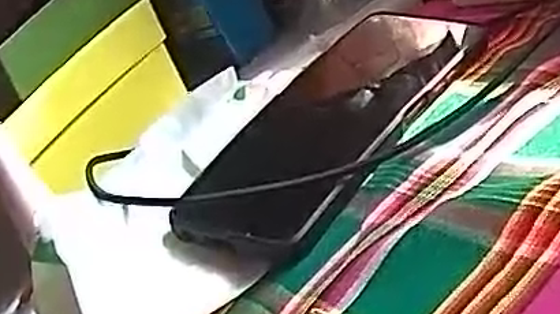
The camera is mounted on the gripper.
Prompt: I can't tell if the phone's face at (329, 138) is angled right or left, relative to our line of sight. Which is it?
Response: Left.

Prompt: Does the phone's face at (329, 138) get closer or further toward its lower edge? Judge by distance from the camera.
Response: Closer.

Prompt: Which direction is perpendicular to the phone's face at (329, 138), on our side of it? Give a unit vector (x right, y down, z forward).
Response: x=-0.27, y=-0.79, z=-0.55

